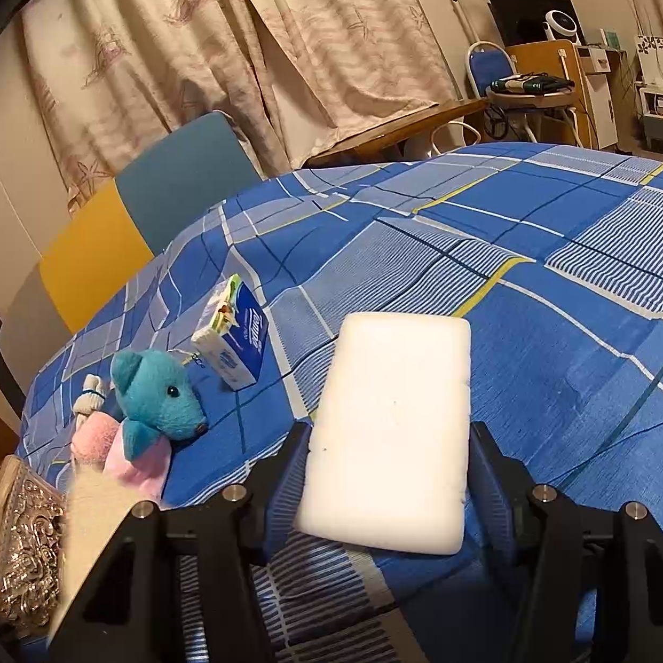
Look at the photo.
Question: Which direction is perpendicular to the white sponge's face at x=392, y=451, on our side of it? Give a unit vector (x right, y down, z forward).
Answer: (-0.23, -0.60, -0.77)

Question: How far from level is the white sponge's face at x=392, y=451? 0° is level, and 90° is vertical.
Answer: 19 degrees.

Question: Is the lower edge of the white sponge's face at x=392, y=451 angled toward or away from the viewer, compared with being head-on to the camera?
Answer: Toward.

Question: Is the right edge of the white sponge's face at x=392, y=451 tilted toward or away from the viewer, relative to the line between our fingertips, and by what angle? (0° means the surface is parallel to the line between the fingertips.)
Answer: 5 degrees toward.

